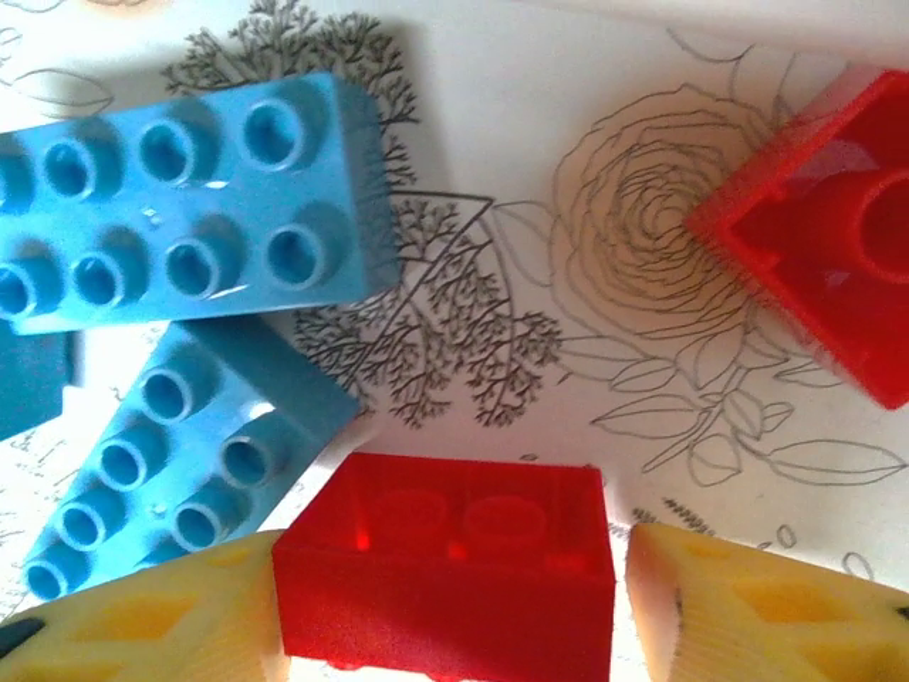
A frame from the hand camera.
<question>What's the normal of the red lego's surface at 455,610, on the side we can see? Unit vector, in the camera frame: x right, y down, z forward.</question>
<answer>[-0.18, 0.20, -0.96]</answer>
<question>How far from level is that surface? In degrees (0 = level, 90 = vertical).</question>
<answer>2 deg</answer>
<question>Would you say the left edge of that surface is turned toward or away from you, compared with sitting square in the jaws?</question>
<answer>away from me</answer>
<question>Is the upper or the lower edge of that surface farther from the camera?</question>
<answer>the lower edge</answer>
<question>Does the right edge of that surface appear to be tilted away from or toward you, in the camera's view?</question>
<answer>toward me</answer>
